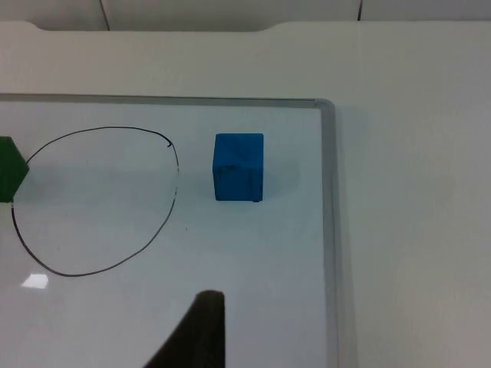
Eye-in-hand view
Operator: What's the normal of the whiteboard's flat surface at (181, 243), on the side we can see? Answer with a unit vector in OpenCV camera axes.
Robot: [-0.04, -0.67, -0.74]
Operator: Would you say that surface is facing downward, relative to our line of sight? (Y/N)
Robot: N
